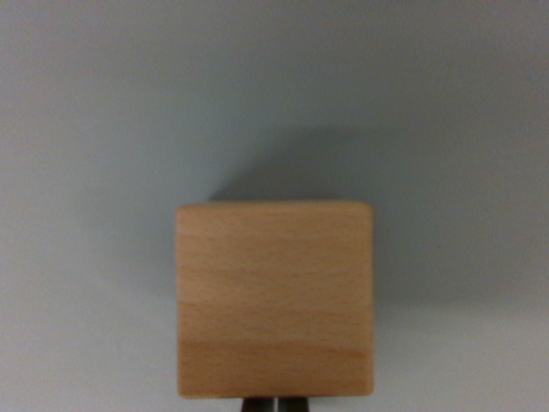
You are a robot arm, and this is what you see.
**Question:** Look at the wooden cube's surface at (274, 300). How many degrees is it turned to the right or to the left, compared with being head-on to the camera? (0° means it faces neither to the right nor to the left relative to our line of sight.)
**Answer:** left by 2 deg

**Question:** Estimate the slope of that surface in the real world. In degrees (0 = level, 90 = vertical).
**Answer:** 2 deg

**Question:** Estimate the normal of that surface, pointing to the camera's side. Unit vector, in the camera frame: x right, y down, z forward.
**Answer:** (-0.04, 0.03, -1.00)

